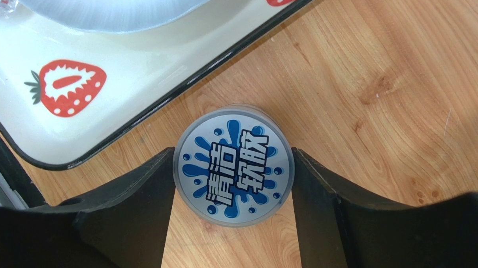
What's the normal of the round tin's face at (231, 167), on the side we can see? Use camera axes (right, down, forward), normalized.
(-0.06, 0.10, -0.99)
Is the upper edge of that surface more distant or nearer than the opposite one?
Nearer.
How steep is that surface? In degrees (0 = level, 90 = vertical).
3 deg.
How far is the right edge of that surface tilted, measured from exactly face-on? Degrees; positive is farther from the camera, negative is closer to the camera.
-5
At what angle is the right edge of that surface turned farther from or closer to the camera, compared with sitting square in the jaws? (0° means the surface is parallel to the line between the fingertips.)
Closer by 4 deg.
